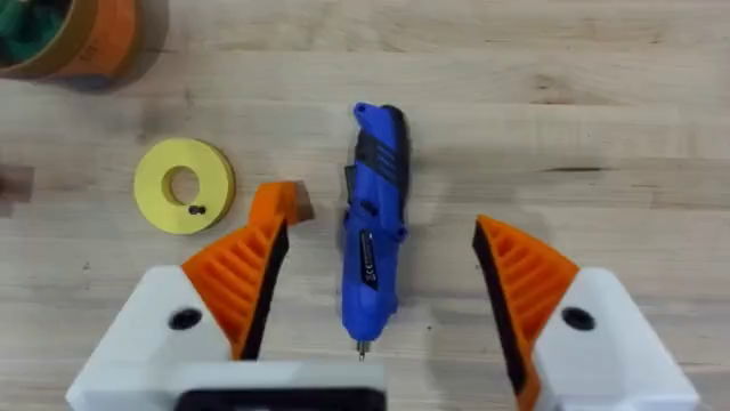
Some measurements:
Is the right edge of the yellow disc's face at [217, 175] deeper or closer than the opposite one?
Closer

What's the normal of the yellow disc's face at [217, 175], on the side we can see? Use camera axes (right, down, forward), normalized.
(-0.07, 0.05, -1.00)

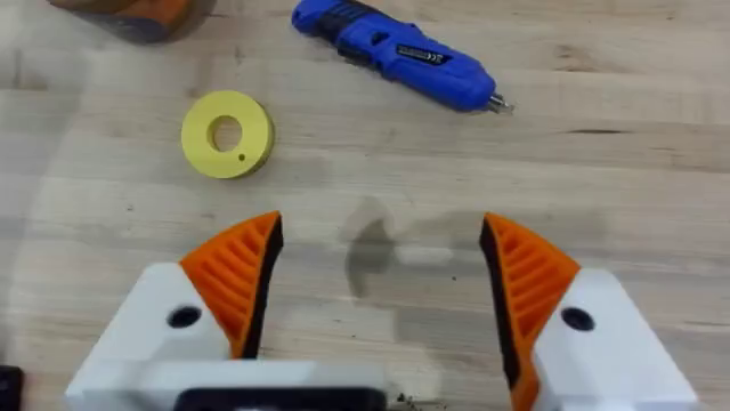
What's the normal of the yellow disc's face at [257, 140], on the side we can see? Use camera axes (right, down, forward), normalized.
(-0.10, -0.06, -0.99)

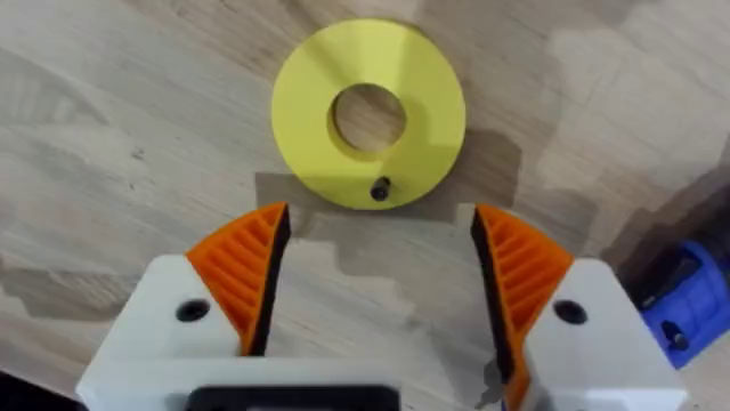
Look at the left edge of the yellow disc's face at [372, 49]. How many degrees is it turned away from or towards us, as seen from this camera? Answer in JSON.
{"direction": "away", "degrees": 5}

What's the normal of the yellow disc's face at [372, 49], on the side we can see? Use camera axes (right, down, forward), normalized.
(-0.10, 0.46, -0.88)

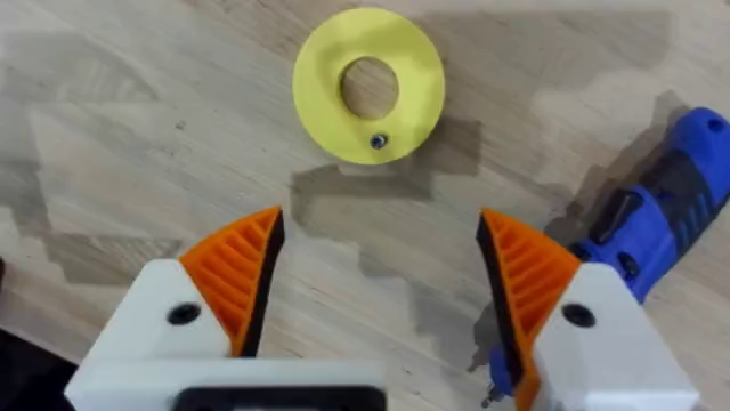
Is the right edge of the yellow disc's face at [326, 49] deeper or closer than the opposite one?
Closer

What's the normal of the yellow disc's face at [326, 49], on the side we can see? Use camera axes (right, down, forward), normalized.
(-0.12, 0.32, -0.94)

